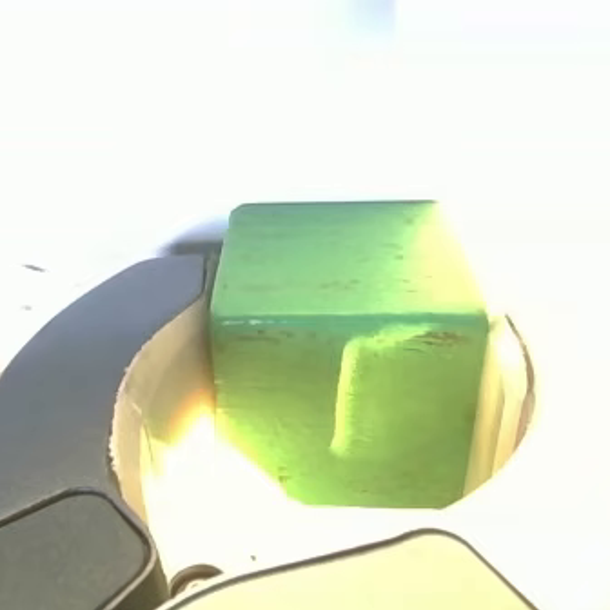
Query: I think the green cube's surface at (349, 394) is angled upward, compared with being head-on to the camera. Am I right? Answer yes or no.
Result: No
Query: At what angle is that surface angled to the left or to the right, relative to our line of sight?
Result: 0°
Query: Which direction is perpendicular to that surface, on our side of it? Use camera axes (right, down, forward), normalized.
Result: x=-0.05, y=0.46, z=-0.89
